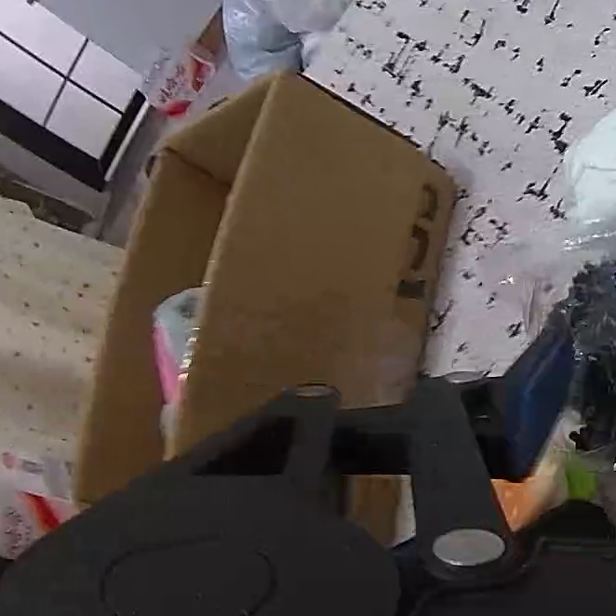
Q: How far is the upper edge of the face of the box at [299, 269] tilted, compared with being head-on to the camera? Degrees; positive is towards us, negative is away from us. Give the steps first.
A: Normal (right, down, forward): x=0.45, y=-0.04, z=-0.89
Result: -5
